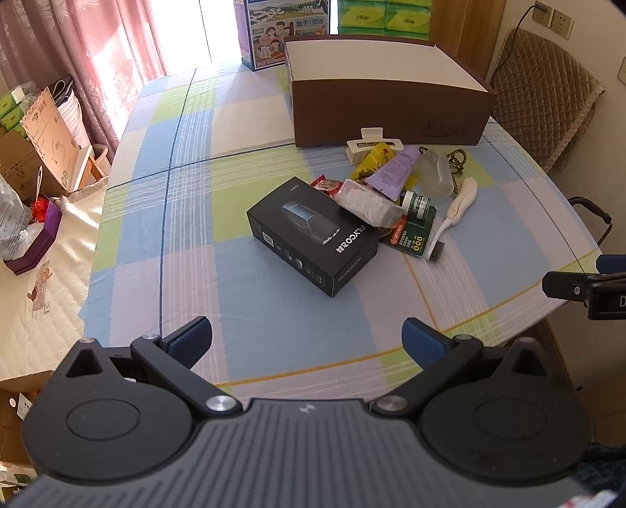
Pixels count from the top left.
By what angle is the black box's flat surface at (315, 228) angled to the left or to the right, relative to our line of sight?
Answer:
0°
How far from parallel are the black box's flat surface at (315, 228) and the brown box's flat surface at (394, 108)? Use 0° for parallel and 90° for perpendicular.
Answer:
88°
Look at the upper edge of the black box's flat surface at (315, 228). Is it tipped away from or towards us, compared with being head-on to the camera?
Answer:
away
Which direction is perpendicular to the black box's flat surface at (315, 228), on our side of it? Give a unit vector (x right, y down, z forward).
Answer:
(0.00, -0.54, -0.84)
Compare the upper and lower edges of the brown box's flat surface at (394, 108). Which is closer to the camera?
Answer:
upper
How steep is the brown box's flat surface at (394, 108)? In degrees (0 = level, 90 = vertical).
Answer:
89°
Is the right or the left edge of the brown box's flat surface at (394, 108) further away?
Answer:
right
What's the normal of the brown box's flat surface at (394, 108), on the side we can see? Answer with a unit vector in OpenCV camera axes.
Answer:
(0.11, 0.85, -0.51)
